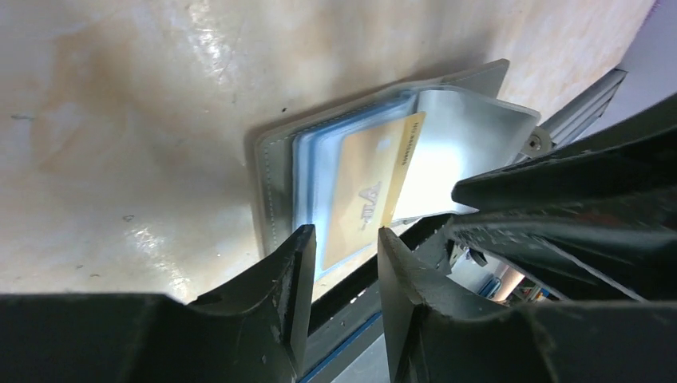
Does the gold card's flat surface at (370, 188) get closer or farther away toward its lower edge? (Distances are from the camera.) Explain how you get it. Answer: Normal (right, down, forward): x=0.63, y=0.53, z=-0.57
Result: Farther away.
